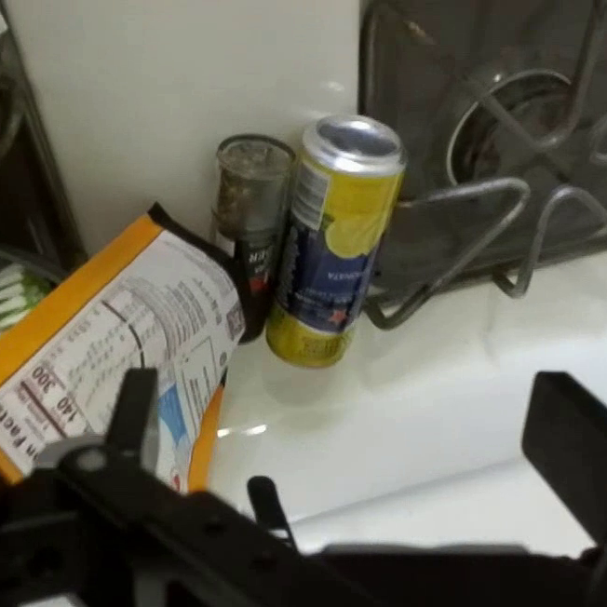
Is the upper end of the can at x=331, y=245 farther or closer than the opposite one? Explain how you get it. Ends: upper x=364, y=116; lower x=301, y=365
Axis, lower to upper (right, down, forward): [0.18, -0.78, -0.60]
Result: closer
